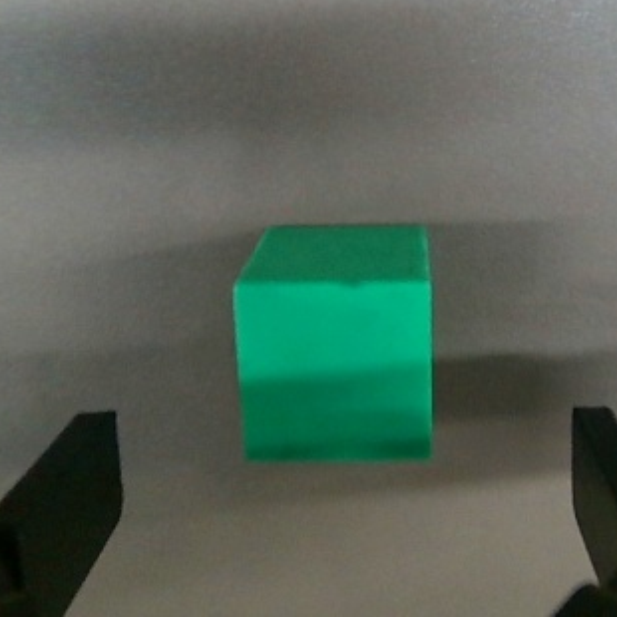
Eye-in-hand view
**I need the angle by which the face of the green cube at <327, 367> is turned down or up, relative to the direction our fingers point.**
2 deg down

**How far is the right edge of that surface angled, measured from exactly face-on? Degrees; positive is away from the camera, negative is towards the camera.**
-6

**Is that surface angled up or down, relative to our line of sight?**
down

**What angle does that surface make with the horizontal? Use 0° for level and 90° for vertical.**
3 deg

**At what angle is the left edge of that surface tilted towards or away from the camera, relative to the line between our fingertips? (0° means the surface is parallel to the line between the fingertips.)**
2 deg away

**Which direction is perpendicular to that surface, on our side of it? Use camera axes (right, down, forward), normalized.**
x=-0.13, y=0.35, z=-0.93

